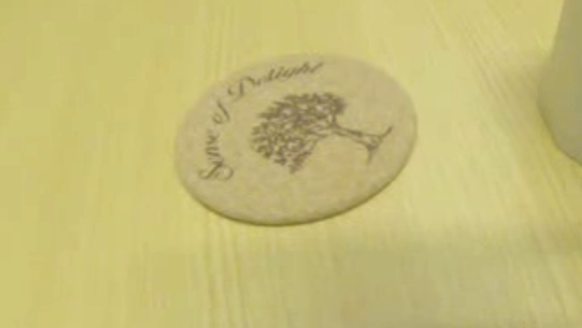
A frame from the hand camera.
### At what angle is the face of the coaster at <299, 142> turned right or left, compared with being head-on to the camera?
Left by 9 degrees.

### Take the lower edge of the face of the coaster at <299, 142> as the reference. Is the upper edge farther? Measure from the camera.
Yes.

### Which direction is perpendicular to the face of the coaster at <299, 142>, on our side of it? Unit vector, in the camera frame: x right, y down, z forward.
(-0.14, -0.64, -0.75)

